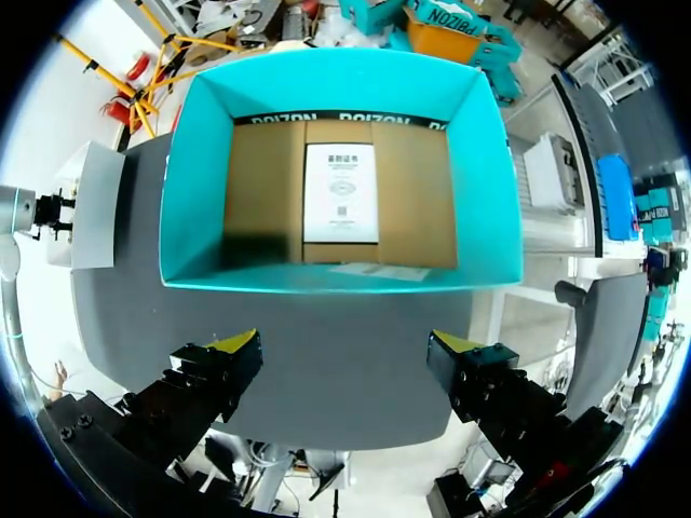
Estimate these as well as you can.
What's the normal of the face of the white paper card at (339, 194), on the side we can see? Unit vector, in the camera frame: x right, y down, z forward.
(0.00, 0.03, -1.00)
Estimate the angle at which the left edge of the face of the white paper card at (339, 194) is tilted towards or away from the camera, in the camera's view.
1 degree away from the camera.
